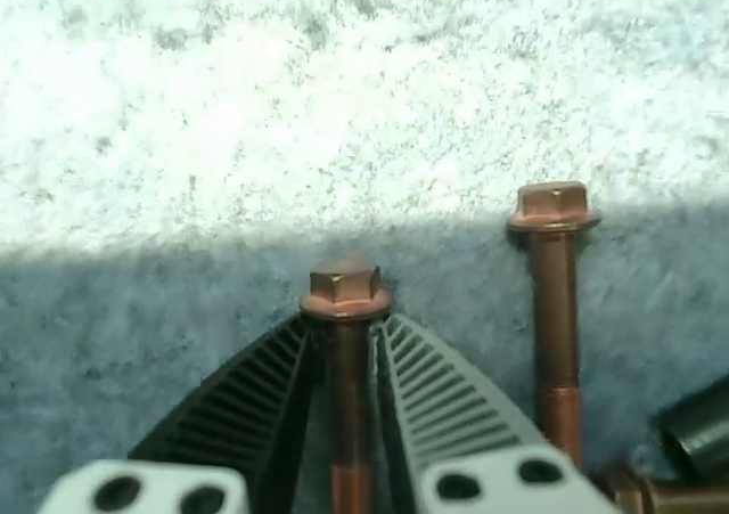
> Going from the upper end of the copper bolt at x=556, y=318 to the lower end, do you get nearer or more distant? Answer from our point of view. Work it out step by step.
Ends: lower x=559, y=464; upper x=553, y=183
Axis, upper to lower (right, down, forward): (0.09, 0.97, 0.23)
Result: more distant
